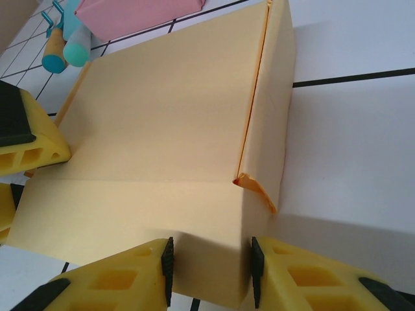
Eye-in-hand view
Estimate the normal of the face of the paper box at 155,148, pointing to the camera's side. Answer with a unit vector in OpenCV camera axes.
x=-0.45, y=-0.44, z=-0.78
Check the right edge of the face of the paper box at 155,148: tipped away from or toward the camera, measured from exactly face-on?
Toward
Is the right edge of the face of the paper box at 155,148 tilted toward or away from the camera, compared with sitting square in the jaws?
Toward
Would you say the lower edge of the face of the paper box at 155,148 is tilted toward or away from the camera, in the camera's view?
Toward
